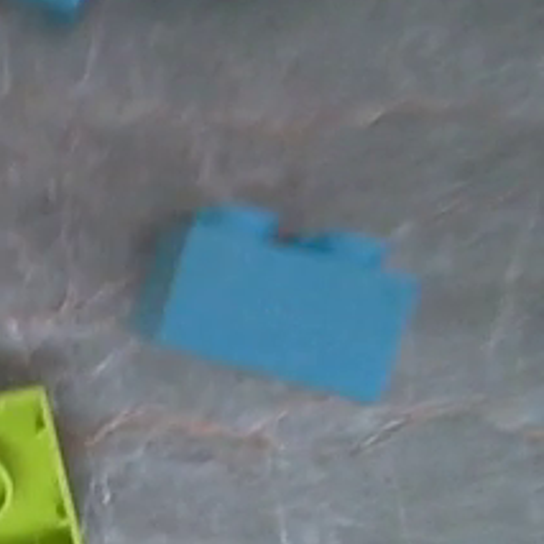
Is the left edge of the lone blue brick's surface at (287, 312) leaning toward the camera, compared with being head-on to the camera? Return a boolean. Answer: True
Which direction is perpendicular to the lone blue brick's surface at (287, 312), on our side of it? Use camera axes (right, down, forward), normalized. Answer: [0.24, 0.00, -0.97]
